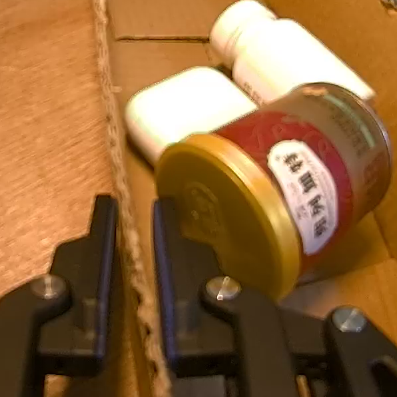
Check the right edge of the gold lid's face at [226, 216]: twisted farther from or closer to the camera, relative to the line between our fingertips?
Closer to the camera.
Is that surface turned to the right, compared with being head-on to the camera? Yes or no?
No.
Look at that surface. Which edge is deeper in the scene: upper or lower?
The lower edge.
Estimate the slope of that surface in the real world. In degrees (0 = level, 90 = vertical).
83 deg.
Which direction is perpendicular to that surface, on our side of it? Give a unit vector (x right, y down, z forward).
(-0.70, 0.42, -0.58)
